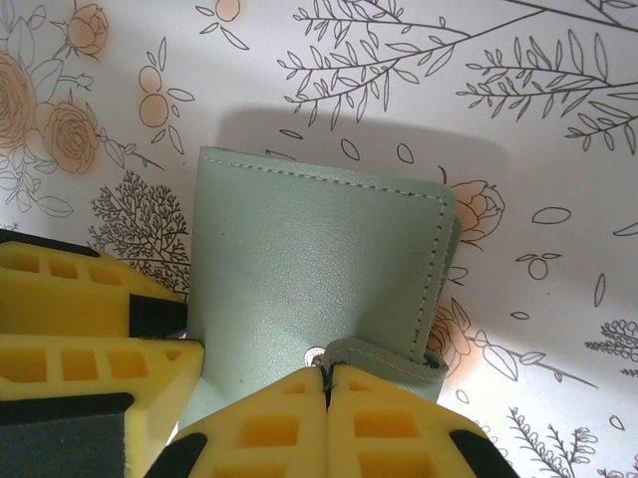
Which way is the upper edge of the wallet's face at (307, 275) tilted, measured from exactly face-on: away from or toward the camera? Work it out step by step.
Normal (right, down, forward): x=-0.40, y=0.14, z=-0.91
Result: Toward

